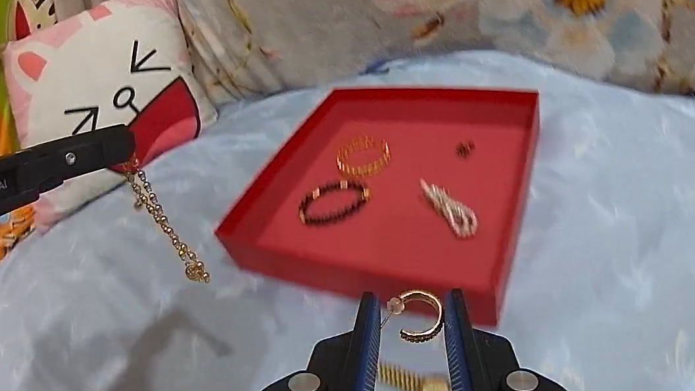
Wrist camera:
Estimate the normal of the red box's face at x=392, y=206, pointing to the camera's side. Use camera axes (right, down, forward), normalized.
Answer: [-0.28, -0.71, -0.65]
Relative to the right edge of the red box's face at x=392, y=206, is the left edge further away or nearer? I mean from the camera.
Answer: Further away
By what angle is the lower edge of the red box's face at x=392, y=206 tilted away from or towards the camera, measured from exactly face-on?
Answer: Towards the camera by 45 degrees
